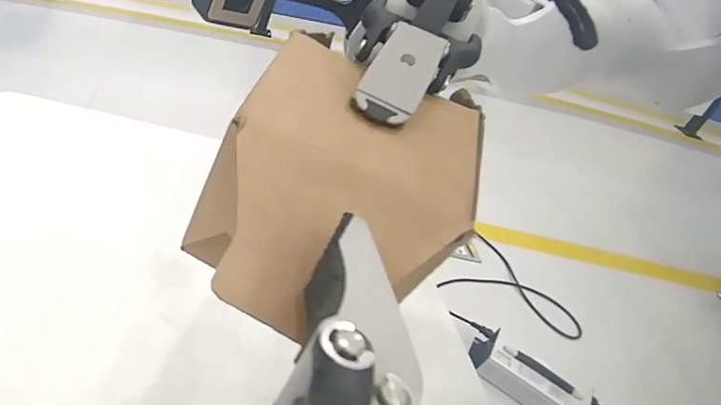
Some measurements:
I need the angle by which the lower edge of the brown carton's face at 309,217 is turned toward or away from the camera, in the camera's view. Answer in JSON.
{"direction": "toward", "degrees": 14}

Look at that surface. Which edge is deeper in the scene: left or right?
right

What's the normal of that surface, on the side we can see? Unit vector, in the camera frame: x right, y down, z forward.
[0.28, -0.26, -0.92]

